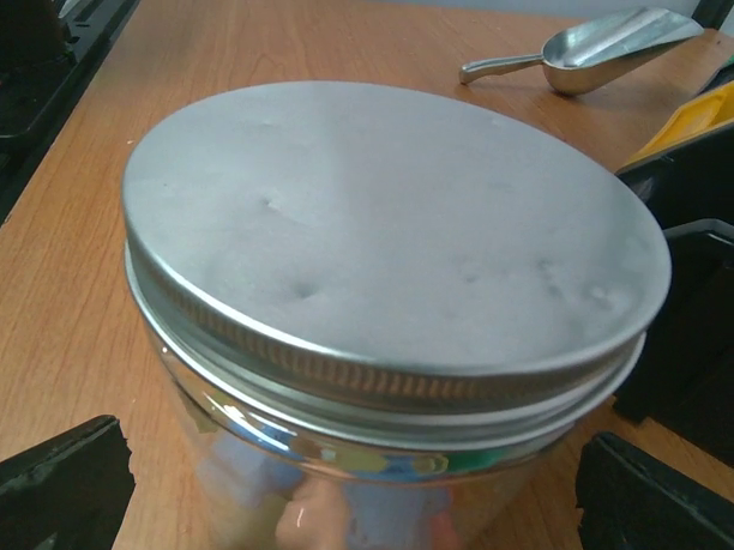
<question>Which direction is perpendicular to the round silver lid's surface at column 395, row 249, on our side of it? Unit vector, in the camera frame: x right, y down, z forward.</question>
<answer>x=0.13, y=-0.75, z=-0.64</answer>
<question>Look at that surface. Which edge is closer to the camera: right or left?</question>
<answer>left</answer>
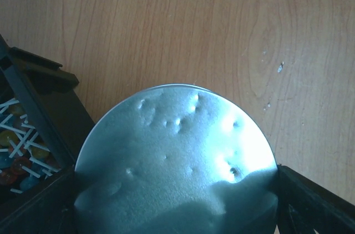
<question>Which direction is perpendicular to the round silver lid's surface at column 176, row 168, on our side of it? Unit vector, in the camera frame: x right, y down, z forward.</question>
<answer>x=0.00, y=-0.07, z=-1.00</answer>
